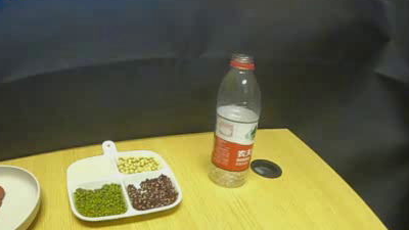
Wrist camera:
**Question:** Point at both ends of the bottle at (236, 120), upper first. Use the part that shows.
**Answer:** (241, 53) and (226, 186)

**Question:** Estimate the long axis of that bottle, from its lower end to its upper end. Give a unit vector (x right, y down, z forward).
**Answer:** [0.09, -0.97, -0.22]

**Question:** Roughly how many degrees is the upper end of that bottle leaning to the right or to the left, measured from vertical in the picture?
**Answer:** 6 deg right.

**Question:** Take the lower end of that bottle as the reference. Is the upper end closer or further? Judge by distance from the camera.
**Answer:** Closer.

